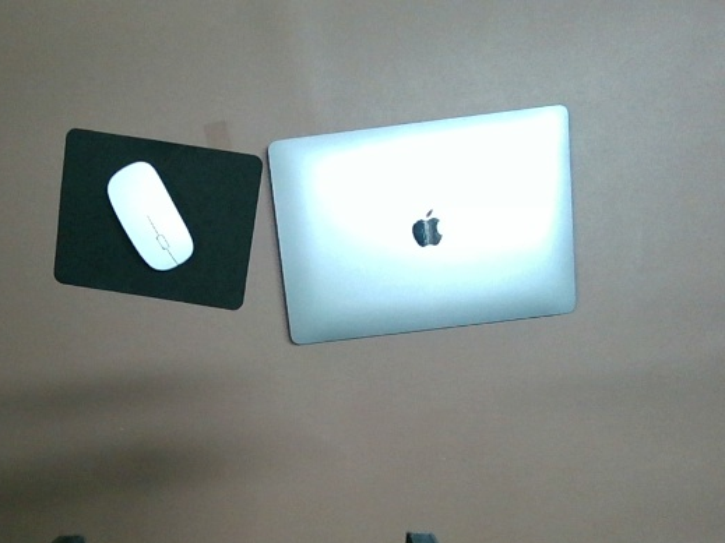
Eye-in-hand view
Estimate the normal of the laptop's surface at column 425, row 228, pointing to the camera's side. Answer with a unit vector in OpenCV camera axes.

(0.12, 0.03, -0.99)

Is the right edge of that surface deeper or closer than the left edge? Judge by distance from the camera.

Deeper.

